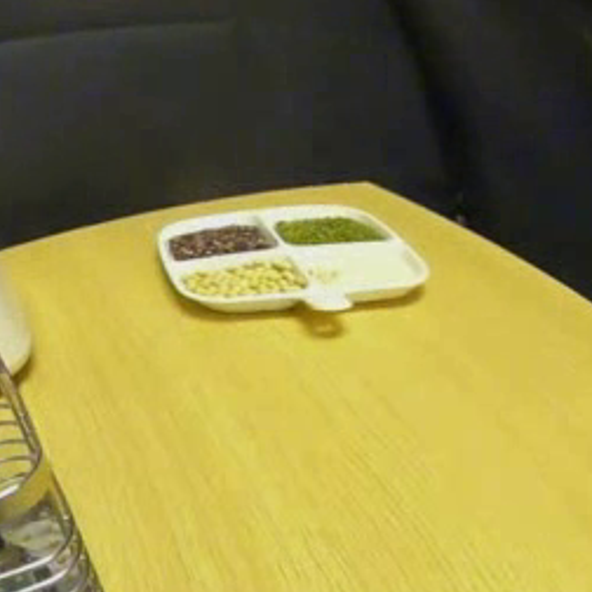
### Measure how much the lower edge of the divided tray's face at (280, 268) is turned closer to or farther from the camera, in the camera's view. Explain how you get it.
Normal (right, down, forward): (-0.11, -0.87, -0.48)
Result: Closer to the camera by 63 degrees

